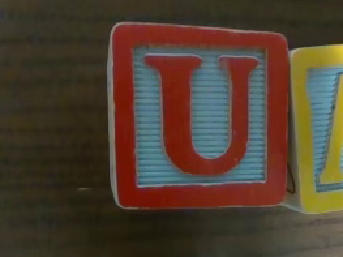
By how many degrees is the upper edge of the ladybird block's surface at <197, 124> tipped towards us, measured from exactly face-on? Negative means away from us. -4
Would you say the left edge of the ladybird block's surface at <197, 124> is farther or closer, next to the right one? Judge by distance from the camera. closer
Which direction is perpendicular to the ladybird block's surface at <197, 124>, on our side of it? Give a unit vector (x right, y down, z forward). (0.15, -0.06, -0.99)
